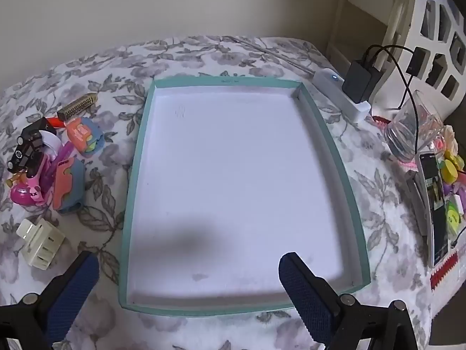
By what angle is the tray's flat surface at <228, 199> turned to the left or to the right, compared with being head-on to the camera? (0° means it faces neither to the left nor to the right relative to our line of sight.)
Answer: 6 deg to the right
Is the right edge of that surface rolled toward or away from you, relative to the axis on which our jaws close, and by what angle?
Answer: 5 deg toward me
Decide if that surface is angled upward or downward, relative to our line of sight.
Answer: upward
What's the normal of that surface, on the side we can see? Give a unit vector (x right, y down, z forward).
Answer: (0.10, -0.53, -0.84)
